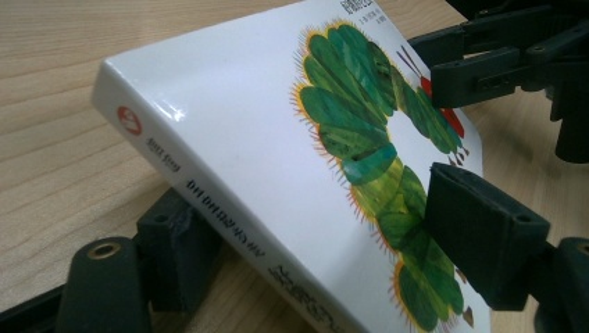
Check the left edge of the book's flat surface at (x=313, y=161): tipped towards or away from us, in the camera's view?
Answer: Towards.
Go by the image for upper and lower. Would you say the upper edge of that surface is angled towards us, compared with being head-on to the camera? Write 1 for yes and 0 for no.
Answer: 0
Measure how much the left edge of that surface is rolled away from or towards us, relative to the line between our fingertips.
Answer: Towards by 36 deg.
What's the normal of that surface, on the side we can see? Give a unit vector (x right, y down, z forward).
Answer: x=0.59, y=-0.41, z=-0.69
